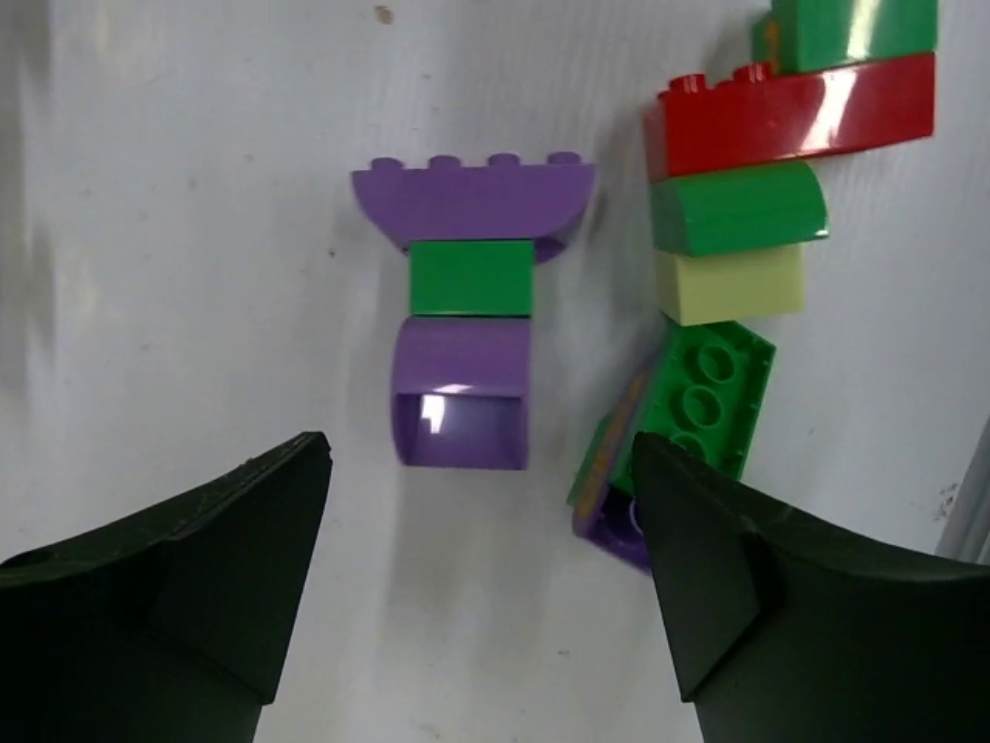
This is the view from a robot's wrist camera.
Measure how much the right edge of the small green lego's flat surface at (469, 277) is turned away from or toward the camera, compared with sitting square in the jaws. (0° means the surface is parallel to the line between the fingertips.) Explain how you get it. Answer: Normal (right, down, forward): (-0.08, -0.10, -0.99)
Line between the fingertips: (1.00, -0.01, -0.01)
Result: toward by 4 degrees
